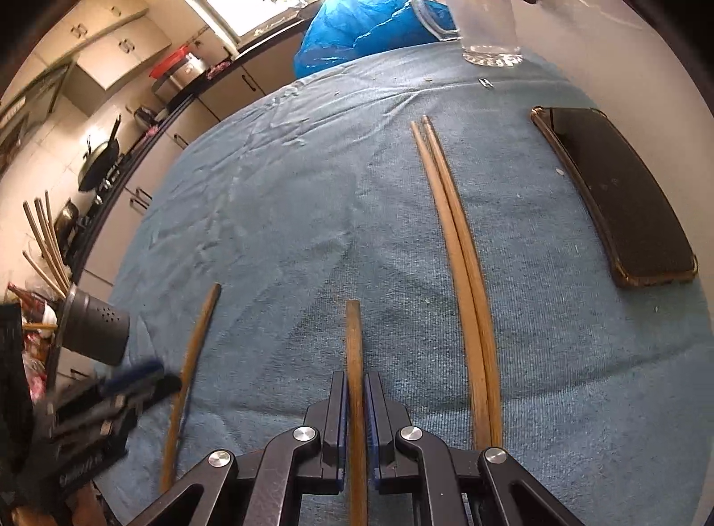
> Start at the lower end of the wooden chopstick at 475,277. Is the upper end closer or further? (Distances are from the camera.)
Further
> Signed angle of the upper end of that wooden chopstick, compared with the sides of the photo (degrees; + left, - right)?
13
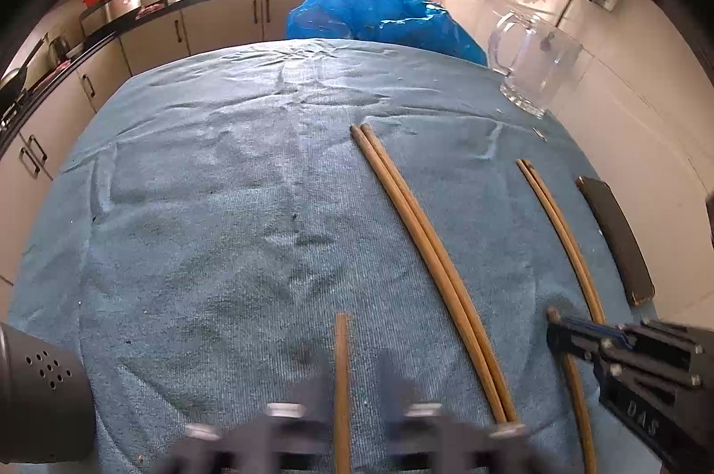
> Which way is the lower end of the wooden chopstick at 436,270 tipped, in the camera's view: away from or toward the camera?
Toward
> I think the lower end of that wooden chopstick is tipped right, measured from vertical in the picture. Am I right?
Yep
